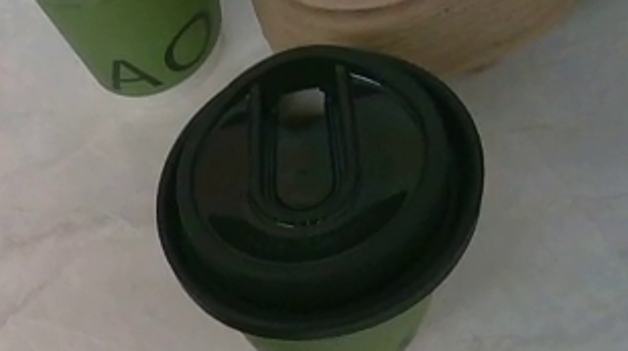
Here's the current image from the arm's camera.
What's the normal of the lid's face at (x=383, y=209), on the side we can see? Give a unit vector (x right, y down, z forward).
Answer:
[-0.11, -0.48, -0.87]
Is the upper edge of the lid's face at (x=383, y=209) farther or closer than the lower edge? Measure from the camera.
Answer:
farther
